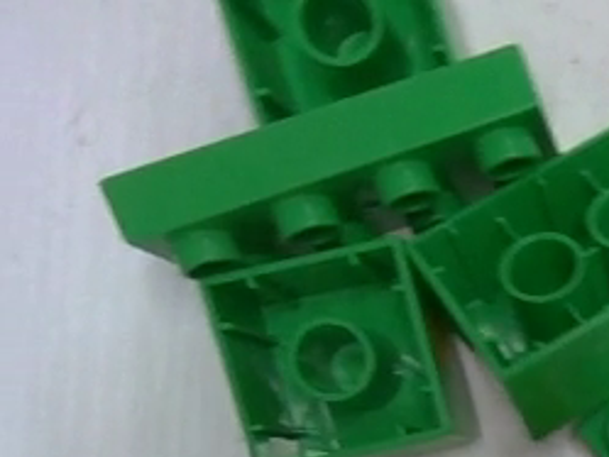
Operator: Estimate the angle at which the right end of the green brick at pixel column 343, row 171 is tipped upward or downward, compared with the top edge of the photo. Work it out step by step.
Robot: Ends: right column 540, row 106; left column 127, row 242
Result: 18 degrees upward
